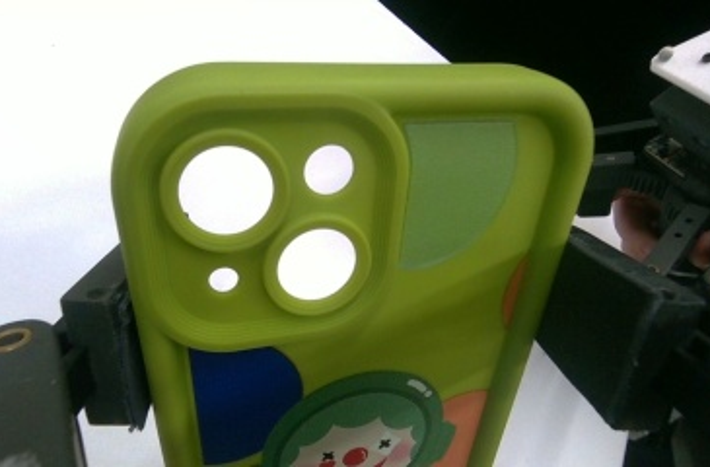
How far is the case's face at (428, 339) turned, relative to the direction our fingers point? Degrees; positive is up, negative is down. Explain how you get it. Normal (right, down, forward): x=0.33, y=0.40, z=-0.85
Fingers: x=-0.11, y=-0.30, z=0.95
Result: -7
